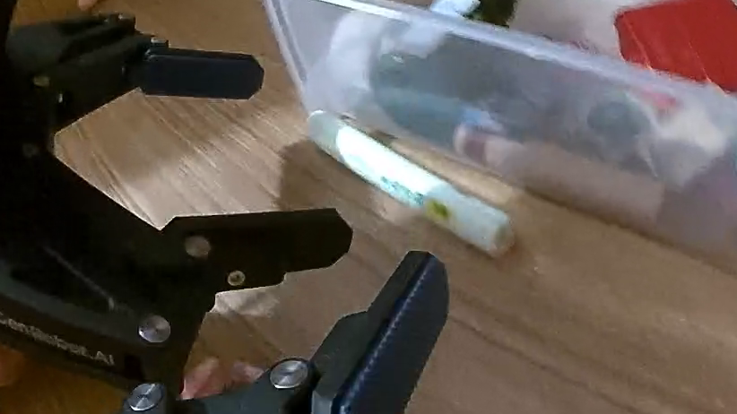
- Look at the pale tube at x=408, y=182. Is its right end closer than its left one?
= Yep
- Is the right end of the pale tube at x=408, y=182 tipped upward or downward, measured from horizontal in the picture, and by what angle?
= Downward by 31°
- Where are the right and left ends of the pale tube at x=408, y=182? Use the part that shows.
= x=512, y=242 and x=307, y=119
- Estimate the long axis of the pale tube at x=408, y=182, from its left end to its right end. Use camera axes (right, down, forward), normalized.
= x=0.67, y=0.43, z=-0.61
